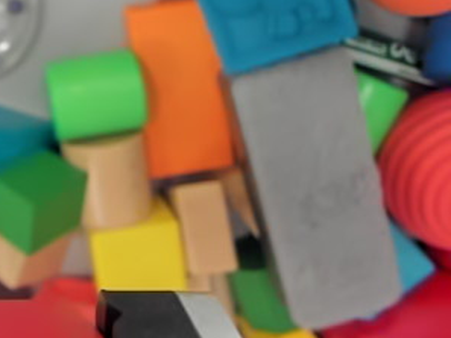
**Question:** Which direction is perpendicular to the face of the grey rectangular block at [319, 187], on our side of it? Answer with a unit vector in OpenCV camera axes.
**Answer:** x=0.28, y=0.29, z=-0.92

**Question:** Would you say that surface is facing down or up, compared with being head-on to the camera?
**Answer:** Down.

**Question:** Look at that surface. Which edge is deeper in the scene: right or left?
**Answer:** Right.

